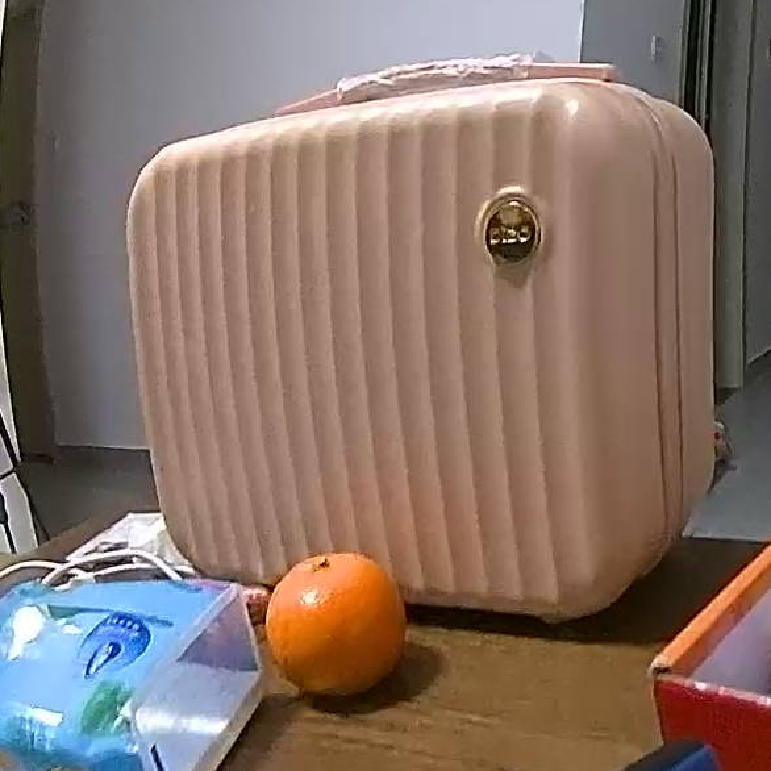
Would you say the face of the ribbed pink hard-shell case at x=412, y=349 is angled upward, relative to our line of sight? no
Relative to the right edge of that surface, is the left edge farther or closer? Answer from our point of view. farther
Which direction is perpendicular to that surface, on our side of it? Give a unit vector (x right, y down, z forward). [-0.56, 0.21, -0.80]
